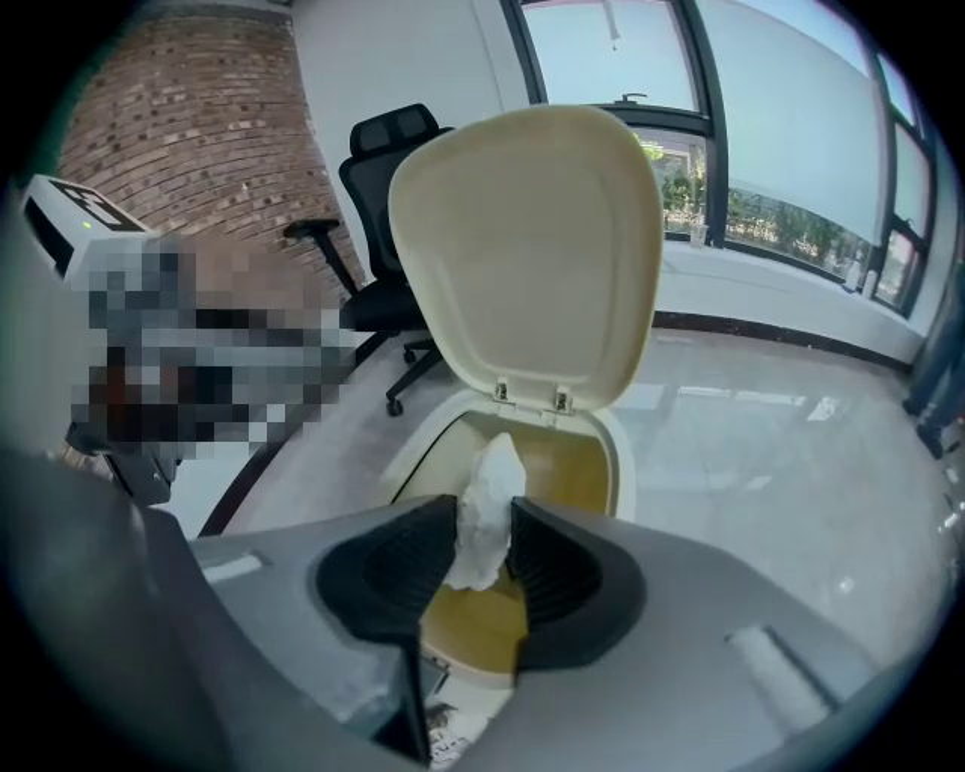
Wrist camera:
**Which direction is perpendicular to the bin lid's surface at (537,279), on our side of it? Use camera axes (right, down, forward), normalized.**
[-0.42, 0.67, -0.61]

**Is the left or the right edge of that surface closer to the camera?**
Right.

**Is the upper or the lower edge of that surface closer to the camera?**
Upper.

